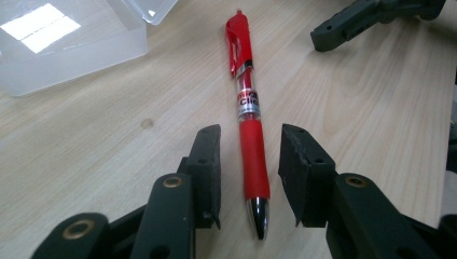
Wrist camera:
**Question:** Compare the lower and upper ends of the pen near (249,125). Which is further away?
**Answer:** upper

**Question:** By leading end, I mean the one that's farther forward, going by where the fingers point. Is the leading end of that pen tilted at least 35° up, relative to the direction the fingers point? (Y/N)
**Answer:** Y

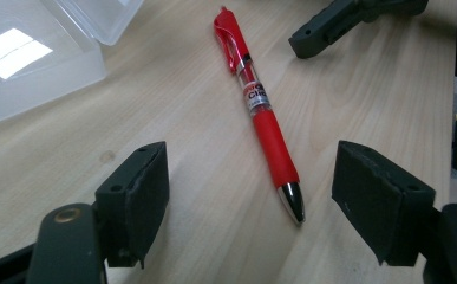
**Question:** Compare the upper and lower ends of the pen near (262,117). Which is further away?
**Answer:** upper

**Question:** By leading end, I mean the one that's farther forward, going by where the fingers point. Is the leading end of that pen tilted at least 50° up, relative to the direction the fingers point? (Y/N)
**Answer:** N

